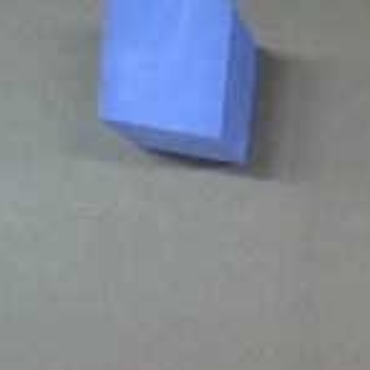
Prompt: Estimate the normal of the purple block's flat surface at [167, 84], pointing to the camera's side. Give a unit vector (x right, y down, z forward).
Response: x=-0.22, y=-0.18, z=-0.96

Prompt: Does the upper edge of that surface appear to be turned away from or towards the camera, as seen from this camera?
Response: away from the camera

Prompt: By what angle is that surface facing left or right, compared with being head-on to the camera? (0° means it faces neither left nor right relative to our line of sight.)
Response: 14 deg left

